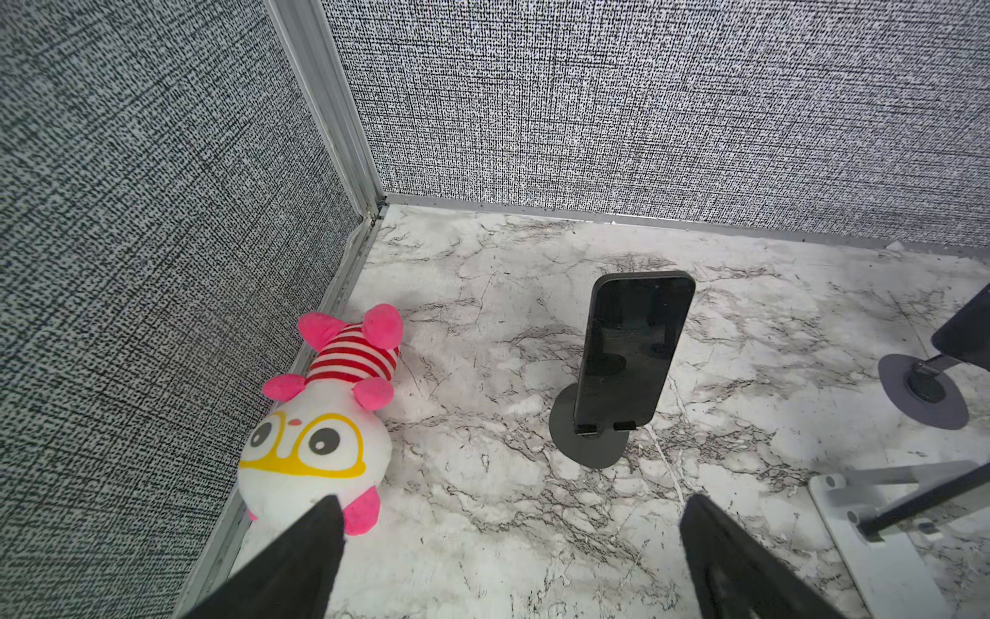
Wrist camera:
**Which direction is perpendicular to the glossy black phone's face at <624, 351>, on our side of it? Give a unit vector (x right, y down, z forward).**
(0.03, 0.56, -0.82)

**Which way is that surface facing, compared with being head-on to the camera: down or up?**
down

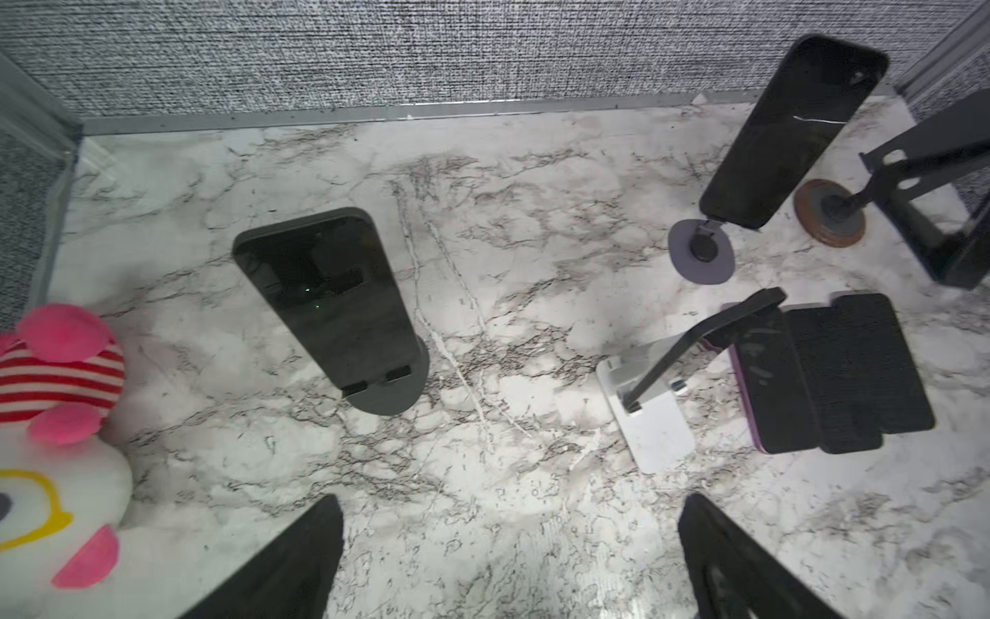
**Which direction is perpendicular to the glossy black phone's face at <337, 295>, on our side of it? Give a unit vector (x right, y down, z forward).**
(0.32, 0.72, -0.61)

